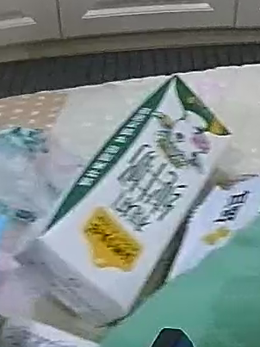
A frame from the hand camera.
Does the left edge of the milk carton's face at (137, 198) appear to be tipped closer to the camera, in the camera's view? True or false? True.
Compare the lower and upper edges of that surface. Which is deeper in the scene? Upper.
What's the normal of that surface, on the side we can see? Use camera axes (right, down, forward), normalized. x=0.52, y=-0.34, z=-0.79
